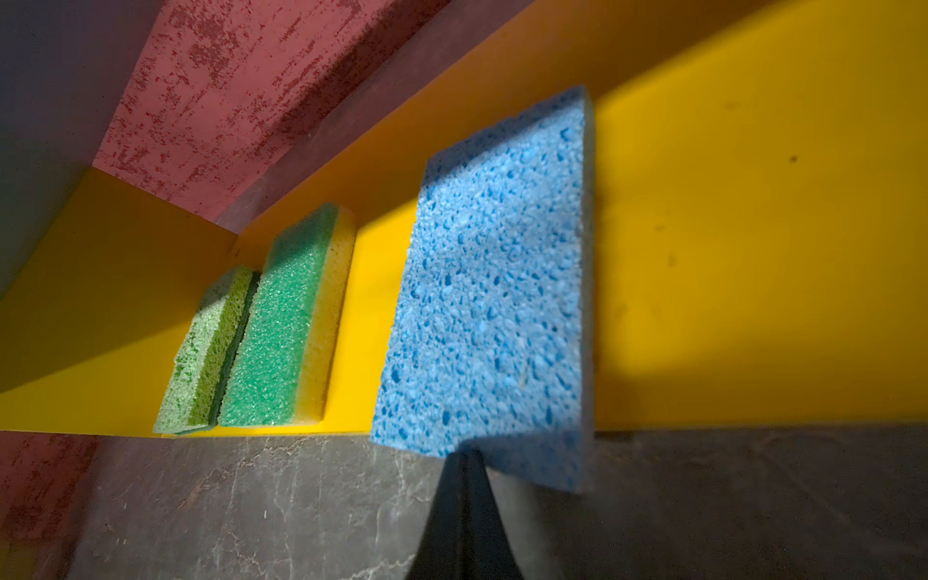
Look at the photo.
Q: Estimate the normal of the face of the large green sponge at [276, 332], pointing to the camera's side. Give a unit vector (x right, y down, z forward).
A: (-0.57, -0.35, -0.75)
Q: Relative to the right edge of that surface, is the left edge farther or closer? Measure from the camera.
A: farther
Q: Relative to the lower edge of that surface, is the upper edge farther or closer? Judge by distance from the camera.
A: farther
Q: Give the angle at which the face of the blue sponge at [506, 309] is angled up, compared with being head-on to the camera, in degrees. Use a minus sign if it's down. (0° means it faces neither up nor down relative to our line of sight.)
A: 19
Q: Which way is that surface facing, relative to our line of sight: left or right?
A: left
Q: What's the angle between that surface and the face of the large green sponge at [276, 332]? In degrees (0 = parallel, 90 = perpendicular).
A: 1°
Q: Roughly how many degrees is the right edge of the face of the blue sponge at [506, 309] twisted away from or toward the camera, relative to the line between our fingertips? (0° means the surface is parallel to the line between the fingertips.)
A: 36° toward
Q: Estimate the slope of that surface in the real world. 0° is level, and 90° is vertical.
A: 2°
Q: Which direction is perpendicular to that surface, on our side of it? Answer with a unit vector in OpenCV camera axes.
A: (-0.56, -0.33, -0.76)
